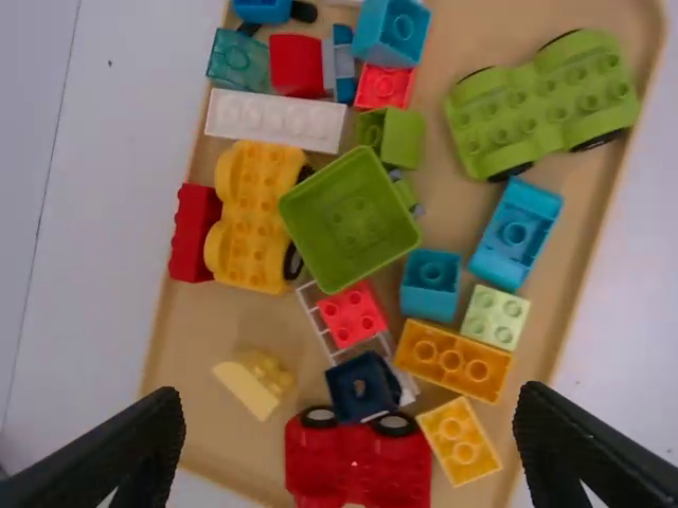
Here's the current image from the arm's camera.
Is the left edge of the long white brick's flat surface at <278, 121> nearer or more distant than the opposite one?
more distant
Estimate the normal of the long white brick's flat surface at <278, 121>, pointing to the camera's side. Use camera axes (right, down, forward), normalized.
[-0.27, 0.23, -0.94]
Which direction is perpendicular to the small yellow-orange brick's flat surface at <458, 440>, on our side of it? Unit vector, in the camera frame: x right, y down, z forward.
[-0.22, -0.02, -0.97]
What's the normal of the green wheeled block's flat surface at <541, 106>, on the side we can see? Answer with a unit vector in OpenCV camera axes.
[-0.26, 0.00, -0.97]
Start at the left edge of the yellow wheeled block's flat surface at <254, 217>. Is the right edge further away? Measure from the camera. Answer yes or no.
no
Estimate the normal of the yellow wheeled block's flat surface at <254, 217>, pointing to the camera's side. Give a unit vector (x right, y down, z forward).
[-0.37, 0.06, -0.93]
